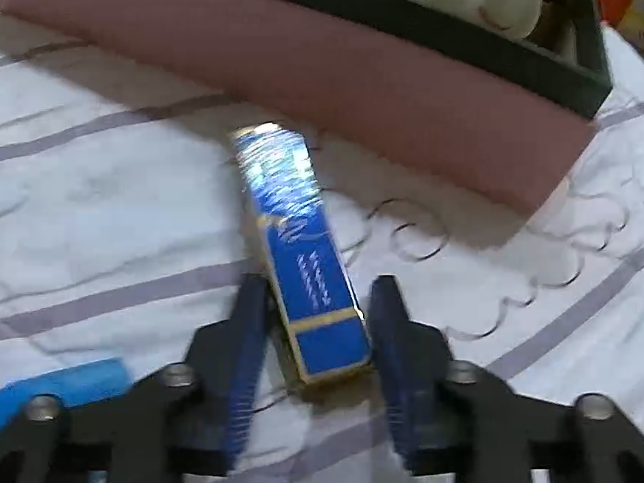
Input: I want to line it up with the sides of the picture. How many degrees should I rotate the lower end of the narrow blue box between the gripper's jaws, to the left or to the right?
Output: Turn it left by 16 degrees.
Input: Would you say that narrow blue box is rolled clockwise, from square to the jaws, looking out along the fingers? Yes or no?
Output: No.
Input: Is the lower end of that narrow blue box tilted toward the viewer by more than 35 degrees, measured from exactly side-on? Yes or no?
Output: No.
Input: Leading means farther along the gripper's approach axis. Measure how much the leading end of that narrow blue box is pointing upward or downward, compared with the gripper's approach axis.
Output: Up by 49 degrees.
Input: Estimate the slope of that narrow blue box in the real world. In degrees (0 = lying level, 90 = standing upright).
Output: 9 degrees.
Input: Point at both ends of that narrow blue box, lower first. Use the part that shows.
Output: <336, 378> and <264, 124>
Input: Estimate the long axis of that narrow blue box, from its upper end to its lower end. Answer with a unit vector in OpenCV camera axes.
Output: x=0.28, y=0.91, z=-0.30
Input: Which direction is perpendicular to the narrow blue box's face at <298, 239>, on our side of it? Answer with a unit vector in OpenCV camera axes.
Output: x=0.02, y=-0.32, z=-0.95
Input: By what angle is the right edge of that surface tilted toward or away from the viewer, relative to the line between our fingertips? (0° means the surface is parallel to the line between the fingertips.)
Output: 0 degrees.
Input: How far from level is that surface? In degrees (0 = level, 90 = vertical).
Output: 12 degrees.
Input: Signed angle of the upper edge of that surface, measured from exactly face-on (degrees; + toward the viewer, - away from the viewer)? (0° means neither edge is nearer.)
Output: -19
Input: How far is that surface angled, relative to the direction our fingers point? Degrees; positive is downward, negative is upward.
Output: -42
